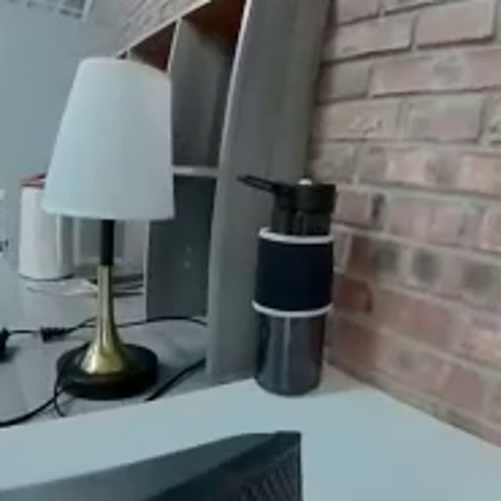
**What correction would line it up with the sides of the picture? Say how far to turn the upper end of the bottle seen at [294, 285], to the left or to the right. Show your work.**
Ends: upper [305, 180]; lower [287, 393]
Result: turn it left by 5 degrees

